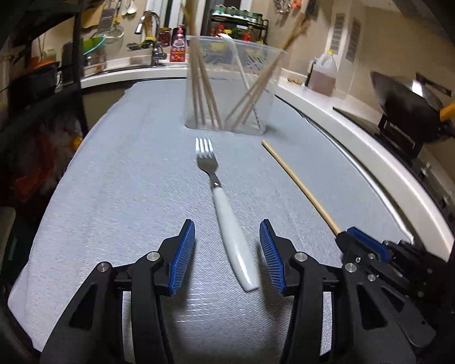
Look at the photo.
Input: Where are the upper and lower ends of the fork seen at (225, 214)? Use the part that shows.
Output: (200, 137) and (252, 290)
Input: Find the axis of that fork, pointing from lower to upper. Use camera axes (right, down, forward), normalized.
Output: (-0.26, -0.64, 0.72)
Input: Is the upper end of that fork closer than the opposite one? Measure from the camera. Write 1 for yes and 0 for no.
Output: 0
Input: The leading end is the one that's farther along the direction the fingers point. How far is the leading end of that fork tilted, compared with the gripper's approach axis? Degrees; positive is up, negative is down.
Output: 25
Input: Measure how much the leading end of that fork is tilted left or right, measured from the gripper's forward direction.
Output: 16° left
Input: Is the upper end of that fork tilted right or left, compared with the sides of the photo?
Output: left
